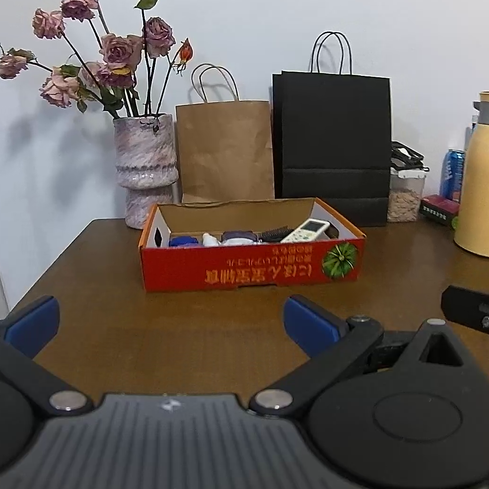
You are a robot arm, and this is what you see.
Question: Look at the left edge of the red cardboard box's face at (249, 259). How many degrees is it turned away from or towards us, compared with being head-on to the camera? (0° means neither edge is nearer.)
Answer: 11 degrees towards us

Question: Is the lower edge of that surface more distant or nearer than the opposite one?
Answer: more distant

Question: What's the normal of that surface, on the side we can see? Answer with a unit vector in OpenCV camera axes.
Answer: x=0.15, y=0.42, z=-0.89

